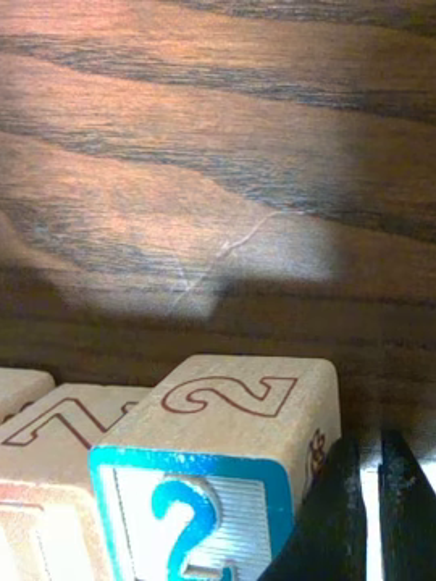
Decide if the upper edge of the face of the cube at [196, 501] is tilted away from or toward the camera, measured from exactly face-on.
toward the camera
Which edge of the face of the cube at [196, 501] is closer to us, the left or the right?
the right edge
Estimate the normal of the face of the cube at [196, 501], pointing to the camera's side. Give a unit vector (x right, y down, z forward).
x=-0.37, y=0.28, z=-0.89
